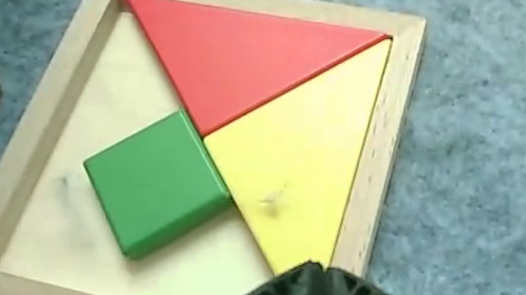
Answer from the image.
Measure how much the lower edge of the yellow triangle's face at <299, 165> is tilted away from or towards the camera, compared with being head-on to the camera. Towards the camera by 24 degrees
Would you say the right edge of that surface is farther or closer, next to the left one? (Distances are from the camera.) Closer
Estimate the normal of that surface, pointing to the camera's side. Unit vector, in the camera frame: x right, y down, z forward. [-0.22, -0.43, -0.88]
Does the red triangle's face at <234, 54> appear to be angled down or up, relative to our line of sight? Up
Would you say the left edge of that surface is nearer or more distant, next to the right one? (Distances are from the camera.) More distant
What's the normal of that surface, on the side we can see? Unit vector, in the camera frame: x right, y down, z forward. [-0.23, -0.45, -0.86]
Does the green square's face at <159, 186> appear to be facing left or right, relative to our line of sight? Left
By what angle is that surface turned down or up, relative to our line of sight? Up by 23 degrees
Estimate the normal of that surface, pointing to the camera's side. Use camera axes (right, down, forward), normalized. [-0.24, -0.42, -0.88]
